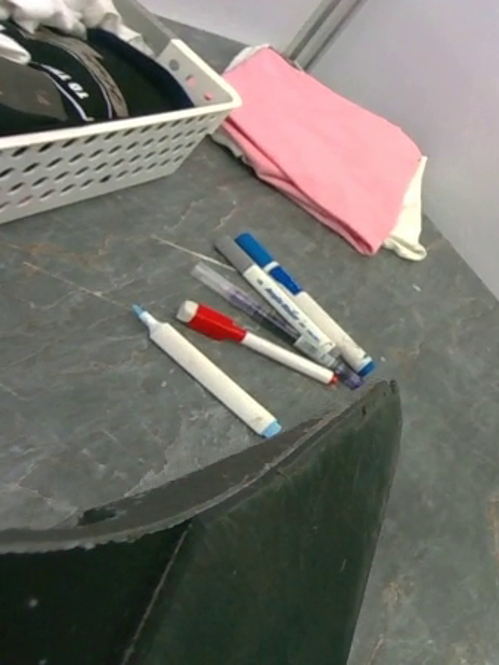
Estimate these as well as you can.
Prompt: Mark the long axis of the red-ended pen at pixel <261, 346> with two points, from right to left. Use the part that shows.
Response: <335, 381> and <179, 307>

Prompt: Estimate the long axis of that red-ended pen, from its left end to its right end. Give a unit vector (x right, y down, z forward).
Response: [0.84, 0.46, 0.29]

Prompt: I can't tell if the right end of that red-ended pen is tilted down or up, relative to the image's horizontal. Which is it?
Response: down

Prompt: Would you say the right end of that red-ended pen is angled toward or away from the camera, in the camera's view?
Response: away

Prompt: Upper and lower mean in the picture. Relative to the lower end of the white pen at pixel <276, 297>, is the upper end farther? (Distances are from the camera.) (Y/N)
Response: Y

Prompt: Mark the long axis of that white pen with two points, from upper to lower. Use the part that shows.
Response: <218, 238> and <331, 352>

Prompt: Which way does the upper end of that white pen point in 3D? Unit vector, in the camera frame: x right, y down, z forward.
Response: [-0.64, -0.72, 0.27]

